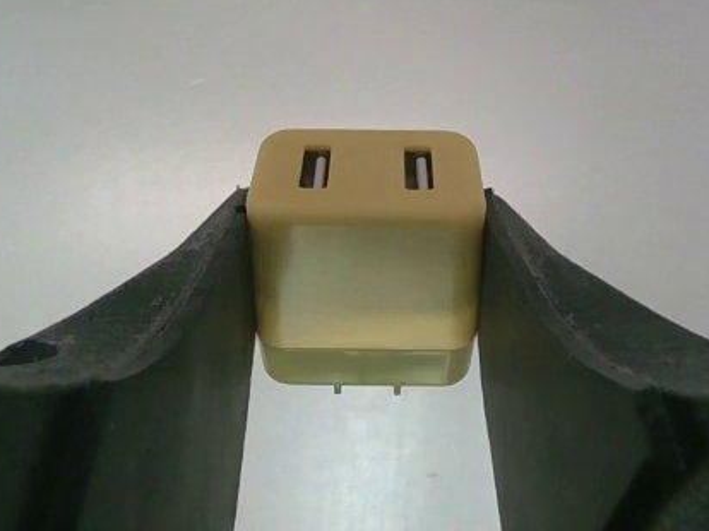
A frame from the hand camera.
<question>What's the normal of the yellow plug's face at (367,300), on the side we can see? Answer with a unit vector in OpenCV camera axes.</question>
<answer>(-0.03, 0.61, -0.79)</answer>
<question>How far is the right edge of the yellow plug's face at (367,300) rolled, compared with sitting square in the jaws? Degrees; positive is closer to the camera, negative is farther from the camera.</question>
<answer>0</answer>
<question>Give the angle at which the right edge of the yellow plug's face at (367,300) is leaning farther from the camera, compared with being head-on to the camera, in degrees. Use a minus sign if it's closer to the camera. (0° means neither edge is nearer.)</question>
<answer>-1</answer>
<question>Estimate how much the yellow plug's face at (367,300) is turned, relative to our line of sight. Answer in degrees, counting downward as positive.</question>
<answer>41</answer>
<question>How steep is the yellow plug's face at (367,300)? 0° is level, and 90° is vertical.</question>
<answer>7 deg.</answer>
